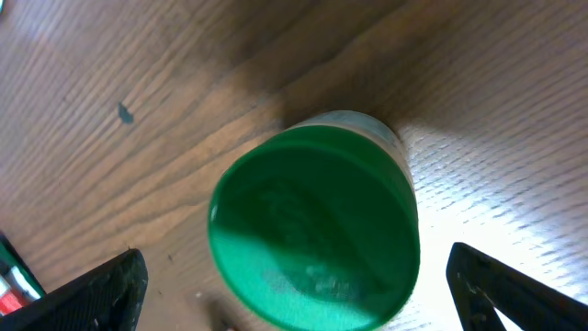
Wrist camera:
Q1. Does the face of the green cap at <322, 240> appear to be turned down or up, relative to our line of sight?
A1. Down

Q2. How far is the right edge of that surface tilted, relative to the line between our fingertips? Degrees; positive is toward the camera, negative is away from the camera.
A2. 16

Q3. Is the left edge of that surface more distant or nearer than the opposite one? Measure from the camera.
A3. More distant

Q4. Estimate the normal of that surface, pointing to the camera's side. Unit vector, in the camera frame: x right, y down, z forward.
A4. [-0.27, 0.25, -0.93]

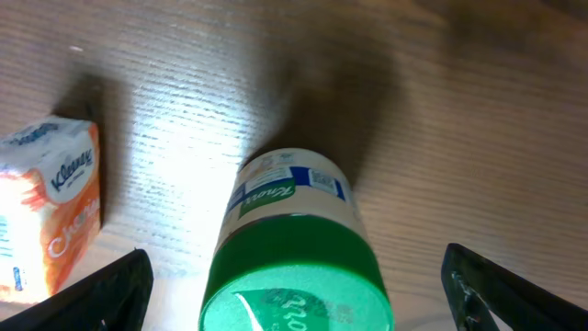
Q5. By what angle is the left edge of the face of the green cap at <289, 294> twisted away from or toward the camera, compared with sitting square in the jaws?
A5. 3 deg toward the camera

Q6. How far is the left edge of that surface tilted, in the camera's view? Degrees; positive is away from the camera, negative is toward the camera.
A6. -3

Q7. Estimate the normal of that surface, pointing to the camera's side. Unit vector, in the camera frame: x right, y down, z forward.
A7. [0.05, 0.32, -0.94]

